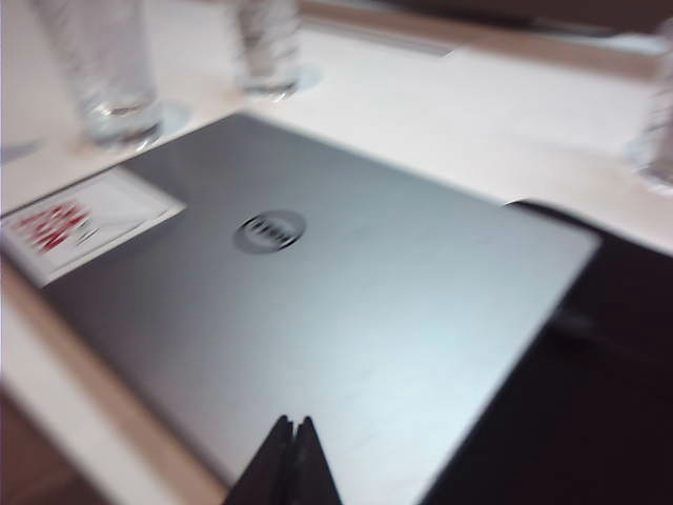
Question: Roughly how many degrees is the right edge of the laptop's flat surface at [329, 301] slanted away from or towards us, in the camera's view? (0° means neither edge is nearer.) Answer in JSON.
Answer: {"direction": "towards", "degrees": 4}

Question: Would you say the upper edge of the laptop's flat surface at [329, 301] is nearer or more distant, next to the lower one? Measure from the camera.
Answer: More distant.

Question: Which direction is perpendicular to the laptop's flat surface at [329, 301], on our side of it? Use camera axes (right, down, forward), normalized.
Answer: x=-0.04, y=-0.75, z=-0.66

